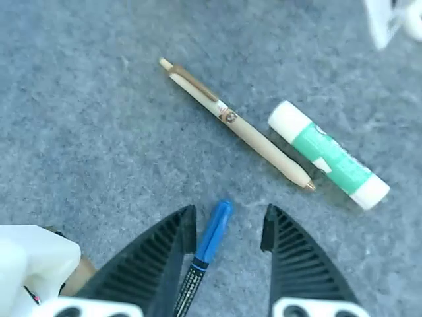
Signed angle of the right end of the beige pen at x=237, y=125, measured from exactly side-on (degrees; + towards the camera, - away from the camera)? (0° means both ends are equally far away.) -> 15
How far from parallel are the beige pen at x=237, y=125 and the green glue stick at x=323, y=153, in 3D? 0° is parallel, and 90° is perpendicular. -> 6°
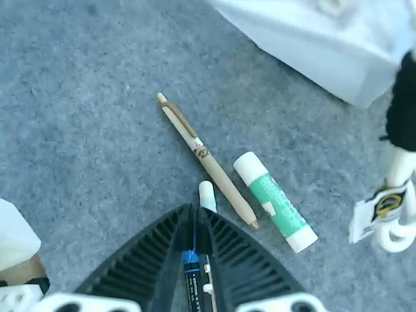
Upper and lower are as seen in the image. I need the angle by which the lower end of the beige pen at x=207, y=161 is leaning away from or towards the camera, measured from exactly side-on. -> 17° towards the camera
